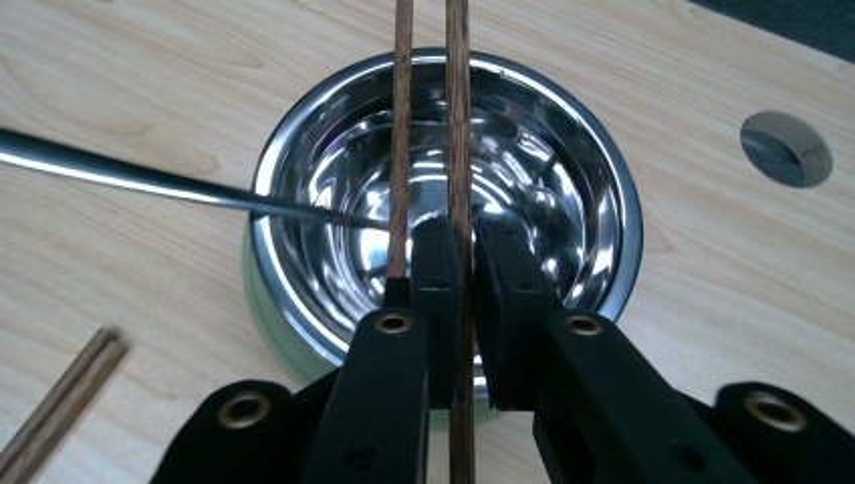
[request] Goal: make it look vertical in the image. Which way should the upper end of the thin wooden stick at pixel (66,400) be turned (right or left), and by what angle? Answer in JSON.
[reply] {"turn": "left", "degrees": 37}
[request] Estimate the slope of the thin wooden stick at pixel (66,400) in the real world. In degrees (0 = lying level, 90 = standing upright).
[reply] 1°.
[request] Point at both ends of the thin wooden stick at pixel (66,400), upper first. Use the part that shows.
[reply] (116,333) and (3,483)
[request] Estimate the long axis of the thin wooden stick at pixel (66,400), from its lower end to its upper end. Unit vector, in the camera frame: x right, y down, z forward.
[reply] (0.41, -0.84, 0.36)
